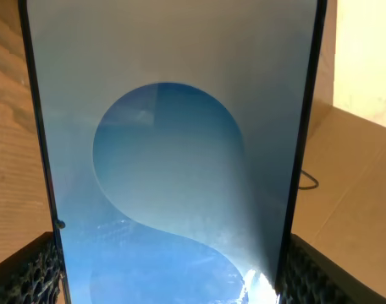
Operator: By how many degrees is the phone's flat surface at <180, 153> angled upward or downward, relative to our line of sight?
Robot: Down by 19 deg
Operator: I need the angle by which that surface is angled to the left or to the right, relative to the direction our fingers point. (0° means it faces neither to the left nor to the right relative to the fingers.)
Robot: Left by 1 deg
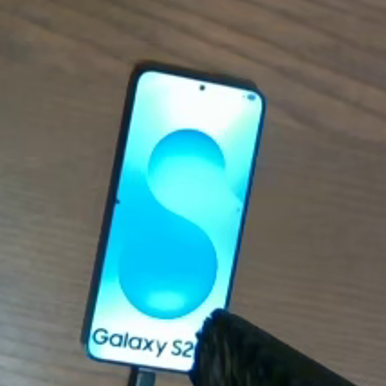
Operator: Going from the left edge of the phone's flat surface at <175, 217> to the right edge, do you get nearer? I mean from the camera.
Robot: No
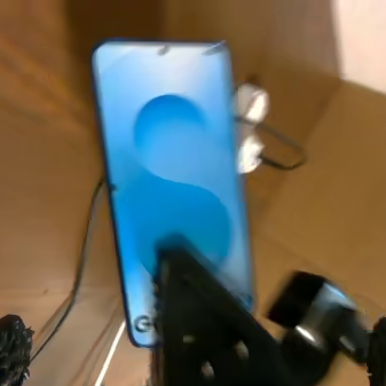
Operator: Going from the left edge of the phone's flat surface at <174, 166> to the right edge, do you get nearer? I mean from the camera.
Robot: No
